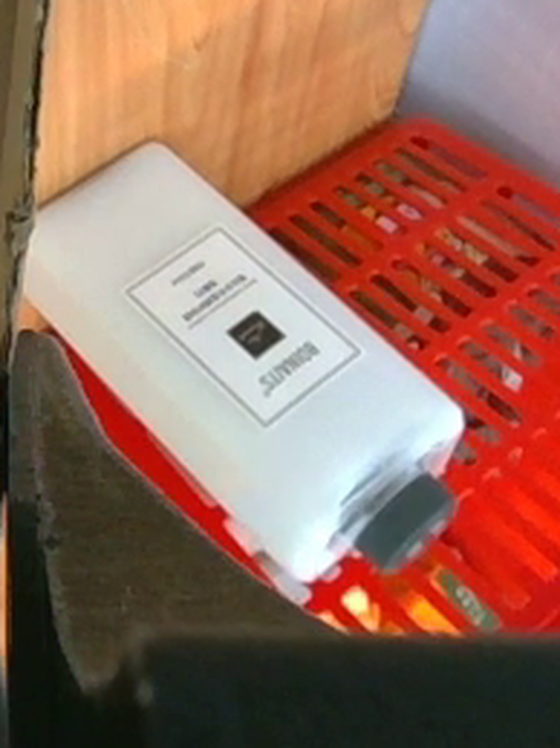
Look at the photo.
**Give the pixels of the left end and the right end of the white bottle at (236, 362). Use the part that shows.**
(61, 191) and (424, 545)

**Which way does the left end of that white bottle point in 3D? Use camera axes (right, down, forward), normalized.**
x=-0.69, y=-0.67, z=0.28

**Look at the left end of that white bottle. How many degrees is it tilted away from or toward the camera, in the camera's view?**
Away by 19°.

